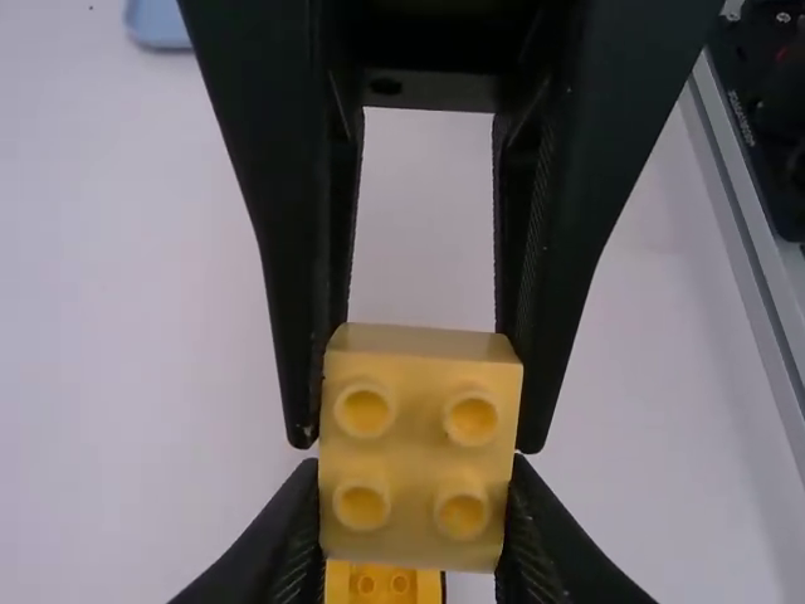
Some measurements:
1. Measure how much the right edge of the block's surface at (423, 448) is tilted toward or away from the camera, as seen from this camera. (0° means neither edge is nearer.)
Toward by 3°
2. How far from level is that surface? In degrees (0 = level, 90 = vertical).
35°
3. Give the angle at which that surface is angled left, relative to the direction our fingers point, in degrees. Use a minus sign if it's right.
3
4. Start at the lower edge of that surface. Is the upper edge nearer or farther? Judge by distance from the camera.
Nearer
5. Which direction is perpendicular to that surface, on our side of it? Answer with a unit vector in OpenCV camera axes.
(-0.08, 0.17, -0.98)
